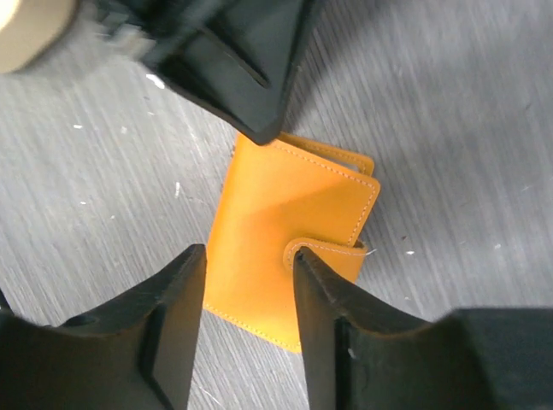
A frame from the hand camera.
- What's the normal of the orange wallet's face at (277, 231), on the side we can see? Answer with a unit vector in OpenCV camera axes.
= (-0.20, 0.19, -0.96)
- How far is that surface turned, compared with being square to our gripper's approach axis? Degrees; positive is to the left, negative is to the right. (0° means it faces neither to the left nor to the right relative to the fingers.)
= 19
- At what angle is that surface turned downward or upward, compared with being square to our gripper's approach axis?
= 38 deg up
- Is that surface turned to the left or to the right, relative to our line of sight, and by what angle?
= 12 deg left
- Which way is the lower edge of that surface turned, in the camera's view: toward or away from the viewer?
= away
